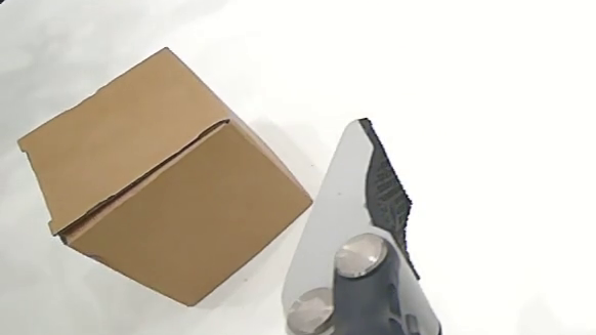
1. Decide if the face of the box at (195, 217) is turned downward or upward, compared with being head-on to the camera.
down
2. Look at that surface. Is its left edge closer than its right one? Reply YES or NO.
YES
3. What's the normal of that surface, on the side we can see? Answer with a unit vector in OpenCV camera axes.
x=0.43, y=0.54, z=-0.72
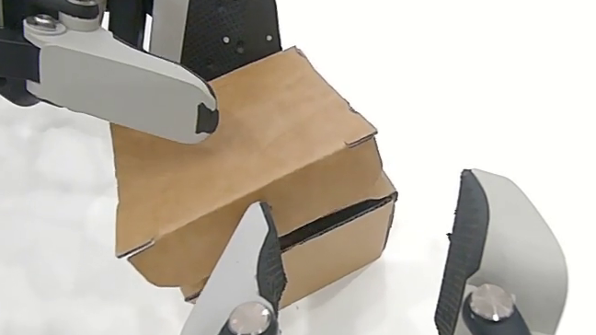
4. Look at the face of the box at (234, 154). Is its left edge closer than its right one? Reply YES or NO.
NO
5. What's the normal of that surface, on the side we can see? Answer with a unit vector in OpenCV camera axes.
x=-0.24, y=-0.66, z=-0.71
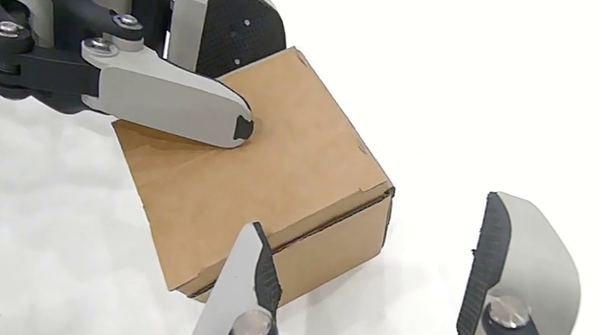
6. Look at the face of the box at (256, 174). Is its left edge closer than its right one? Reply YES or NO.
NO
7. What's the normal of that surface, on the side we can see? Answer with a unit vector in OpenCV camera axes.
x=-0.16, y=-0.49, z=-0.86
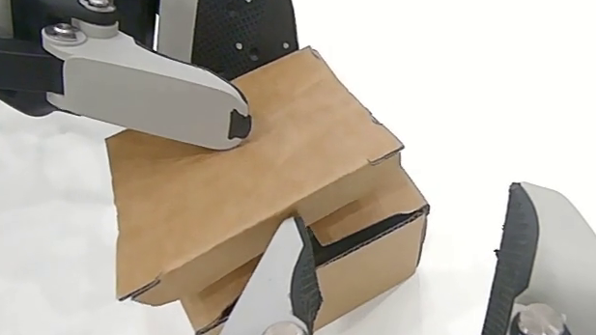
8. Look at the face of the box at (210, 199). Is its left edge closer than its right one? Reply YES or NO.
NO
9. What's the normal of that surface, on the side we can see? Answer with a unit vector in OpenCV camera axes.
x=-0.14, y=-0.65, z=-0.74
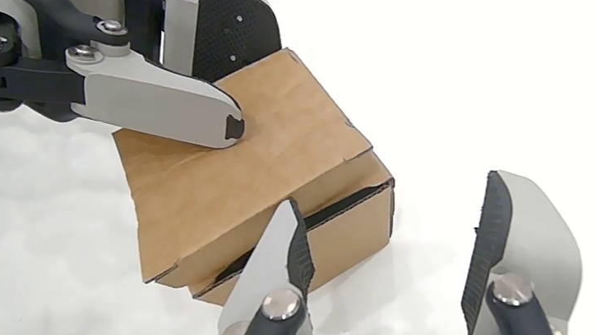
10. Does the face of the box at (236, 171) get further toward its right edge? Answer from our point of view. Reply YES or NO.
NO
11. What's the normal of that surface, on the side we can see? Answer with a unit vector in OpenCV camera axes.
x=-0.28, y=-0.52, z=-0.81
